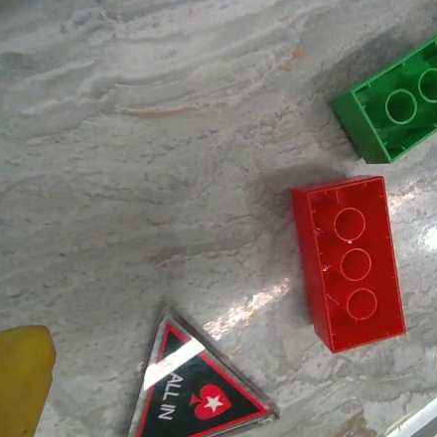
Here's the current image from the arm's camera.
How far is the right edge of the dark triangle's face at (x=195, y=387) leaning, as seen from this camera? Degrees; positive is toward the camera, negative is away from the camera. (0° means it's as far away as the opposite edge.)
-3

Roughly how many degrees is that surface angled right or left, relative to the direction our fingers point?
right by 10°

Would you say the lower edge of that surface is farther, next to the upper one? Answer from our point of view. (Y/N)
Y

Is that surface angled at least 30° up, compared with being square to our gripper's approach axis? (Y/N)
N

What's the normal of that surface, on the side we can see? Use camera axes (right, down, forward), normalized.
x=0.10, y=0.11, z=-0.99

